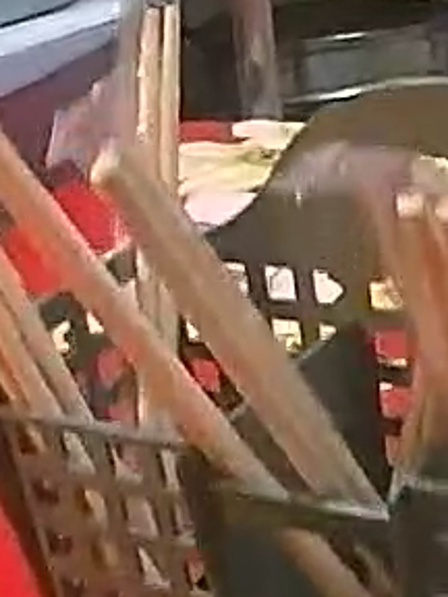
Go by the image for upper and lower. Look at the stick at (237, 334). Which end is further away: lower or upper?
the lower end
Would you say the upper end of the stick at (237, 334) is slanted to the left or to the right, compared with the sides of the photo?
to the left
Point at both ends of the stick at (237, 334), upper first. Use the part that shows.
(108, 149) and (368, 519)
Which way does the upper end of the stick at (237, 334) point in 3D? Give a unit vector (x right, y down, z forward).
[-0.46, -0.66, -0.59]
